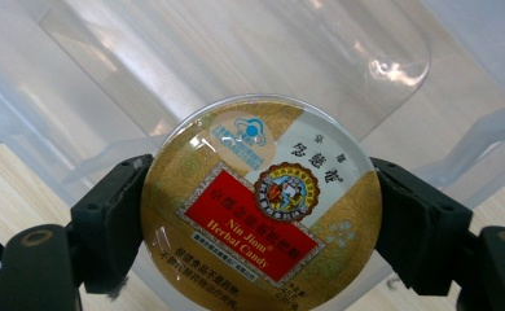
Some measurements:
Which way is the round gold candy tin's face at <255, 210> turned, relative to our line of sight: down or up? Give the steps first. Normal (right, down, forward): (0.05, 0.23, -0.97)
Result: Down.
